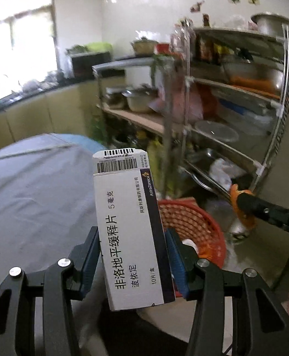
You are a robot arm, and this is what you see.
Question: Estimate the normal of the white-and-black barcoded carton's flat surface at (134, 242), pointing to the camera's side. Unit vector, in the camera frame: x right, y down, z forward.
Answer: x=0.07, y=-0.45, z=-0.89

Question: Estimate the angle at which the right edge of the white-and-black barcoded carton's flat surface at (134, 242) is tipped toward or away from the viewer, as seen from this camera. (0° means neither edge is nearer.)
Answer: 1 deg away from the viewer.

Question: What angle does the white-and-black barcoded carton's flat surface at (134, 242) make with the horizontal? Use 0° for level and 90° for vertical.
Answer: 26 deg.

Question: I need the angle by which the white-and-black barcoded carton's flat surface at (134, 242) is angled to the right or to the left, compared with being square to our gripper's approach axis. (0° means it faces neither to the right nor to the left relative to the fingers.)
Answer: 1 deg to the left.

